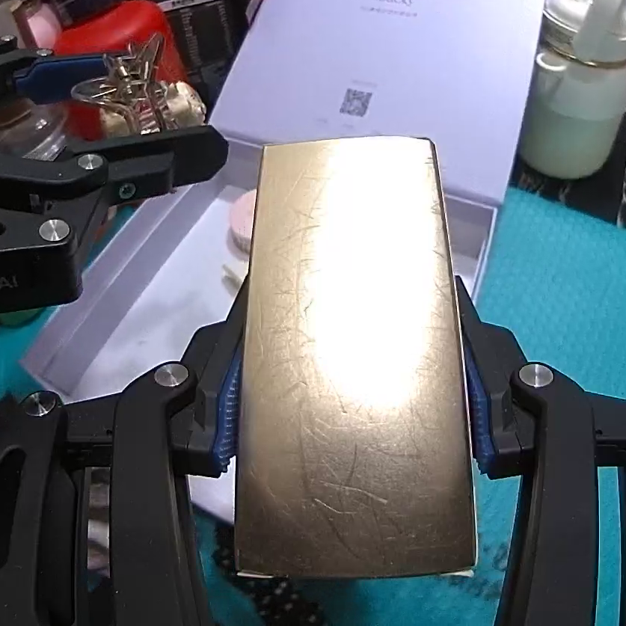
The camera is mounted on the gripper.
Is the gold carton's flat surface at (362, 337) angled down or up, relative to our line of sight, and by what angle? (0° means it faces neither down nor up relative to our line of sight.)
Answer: Up by 13 degrees.
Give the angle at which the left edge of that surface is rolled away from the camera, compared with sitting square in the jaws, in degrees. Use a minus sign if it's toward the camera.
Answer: 4
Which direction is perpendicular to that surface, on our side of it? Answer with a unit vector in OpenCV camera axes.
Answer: [-0.14, -0.28, -0.95]
